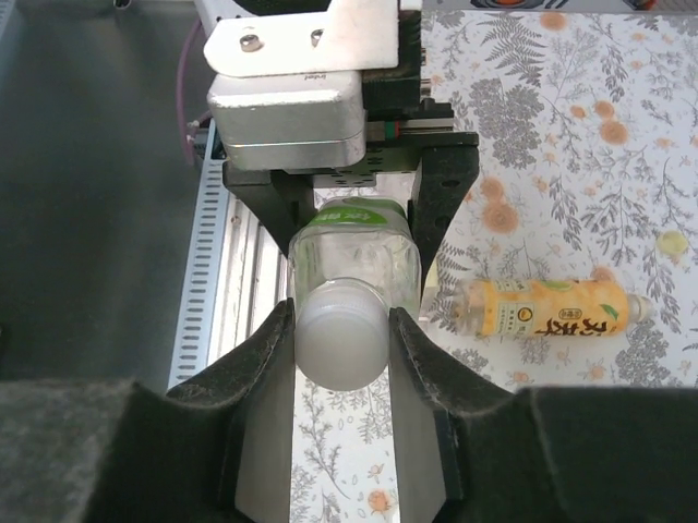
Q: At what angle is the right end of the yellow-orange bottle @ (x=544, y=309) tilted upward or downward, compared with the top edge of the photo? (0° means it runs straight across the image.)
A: 0 deg
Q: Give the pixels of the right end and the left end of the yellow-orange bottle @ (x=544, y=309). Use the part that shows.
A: (x=652, y=308) and (x=453, y=310)
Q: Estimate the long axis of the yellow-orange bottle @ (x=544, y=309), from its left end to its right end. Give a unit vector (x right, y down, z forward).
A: [1.00, -0.01, -0.01]
